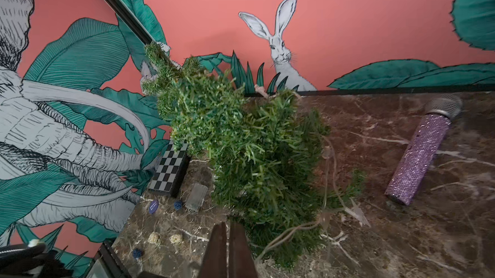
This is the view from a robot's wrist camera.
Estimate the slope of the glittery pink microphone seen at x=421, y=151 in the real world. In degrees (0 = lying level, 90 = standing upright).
3°
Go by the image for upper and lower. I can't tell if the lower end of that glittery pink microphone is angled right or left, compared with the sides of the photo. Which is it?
left
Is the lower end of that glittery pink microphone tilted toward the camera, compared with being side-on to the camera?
yes
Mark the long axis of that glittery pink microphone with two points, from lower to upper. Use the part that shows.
x=396, y=202 and x=448, y=94
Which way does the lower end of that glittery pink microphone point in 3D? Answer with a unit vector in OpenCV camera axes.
(-0.57, 0.80, -0.18)
